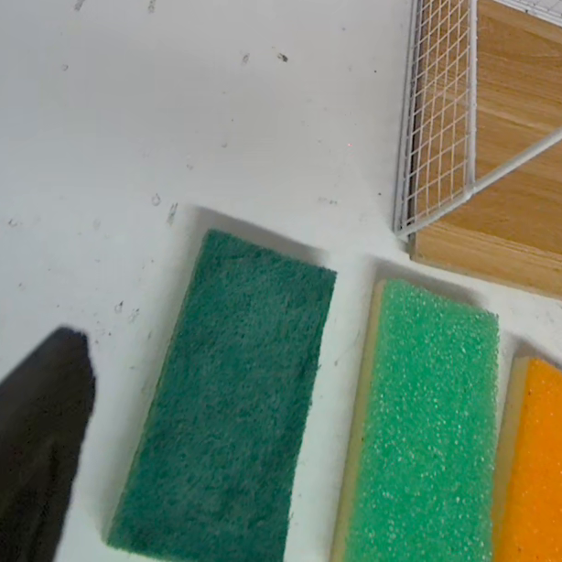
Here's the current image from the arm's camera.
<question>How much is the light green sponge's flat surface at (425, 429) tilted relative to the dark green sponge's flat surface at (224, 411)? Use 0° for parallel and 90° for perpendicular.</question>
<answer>1 deg</answer>
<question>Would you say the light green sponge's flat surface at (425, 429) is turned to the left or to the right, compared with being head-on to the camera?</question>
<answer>right</answer>
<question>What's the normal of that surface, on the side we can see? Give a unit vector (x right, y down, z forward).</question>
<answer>x=0.30, y=-0.16, z=-0.94</answer>
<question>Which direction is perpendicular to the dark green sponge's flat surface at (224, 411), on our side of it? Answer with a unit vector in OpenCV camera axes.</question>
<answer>x=0.30, y=-0.18, z=-0.94</answer>
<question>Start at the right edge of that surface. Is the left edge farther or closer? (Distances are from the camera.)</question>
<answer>closer</answer>
